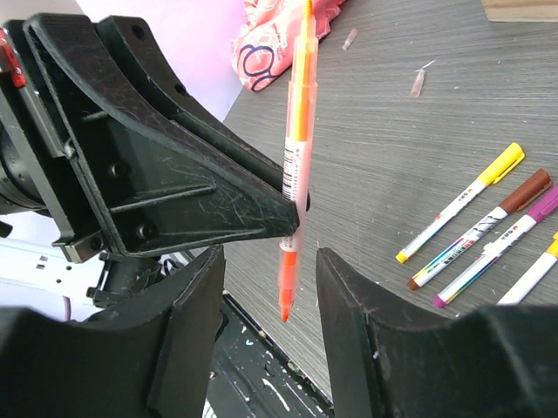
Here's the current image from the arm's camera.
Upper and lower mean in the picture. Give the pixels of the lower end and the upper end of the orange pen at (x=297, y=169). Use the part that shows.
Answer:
(x=288, y=321) and (x=308, y=0)
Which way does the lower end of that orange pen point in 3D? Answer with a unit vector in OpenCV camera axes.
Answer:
(-0.03, 0.88, 0.47)
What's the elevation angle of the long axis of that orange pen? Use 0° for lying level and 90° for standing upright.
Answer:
39 degrees
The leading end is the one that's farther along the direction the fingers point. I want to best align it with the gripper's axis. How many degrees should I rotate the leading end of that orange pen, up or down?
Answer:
turn it down by 69 degrees
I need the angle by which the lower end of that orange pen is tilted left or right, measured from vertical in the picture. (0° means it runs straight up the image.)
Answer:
left by 4 degrees
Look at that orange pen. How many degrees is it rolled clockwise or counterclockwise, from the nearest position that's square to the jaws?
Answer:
clockwise by 2 degrees
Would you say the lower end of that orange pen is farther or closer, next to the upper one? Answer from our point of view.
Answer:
farther
